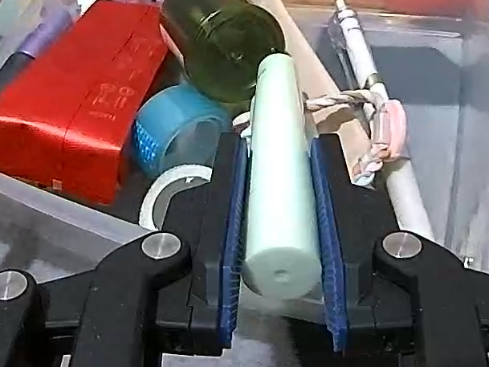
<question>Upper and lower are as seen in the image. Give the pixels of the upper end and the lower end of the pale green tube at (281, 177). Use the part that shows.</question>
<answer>(276, 54) and (284, 299)</answer>
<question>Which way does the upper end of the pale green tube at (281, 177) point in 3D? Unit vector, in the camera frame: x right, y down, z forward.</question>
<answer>[0.04, -0.61, 0.79]</answer>
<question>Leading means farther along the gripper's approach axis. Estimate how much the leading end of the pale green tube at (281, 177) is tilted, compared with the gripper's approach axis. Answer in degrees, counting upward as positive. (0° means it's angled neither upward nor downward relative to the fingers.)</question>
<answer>5</answer>
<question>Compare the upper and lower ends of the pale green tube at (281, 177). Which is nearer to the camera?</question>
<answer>Lower.</answer>
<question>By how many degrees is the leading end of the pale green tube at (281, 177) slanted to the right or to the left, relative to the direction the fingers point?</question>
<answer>0°.</answer>
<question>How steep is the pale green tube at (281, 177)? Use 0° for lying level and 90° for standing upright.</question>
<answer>30°.</answer>
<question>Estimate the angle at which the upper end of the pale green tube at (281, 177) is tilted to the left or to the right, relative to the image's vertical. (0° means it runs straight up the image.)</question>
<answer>Left by 2°.</answer>
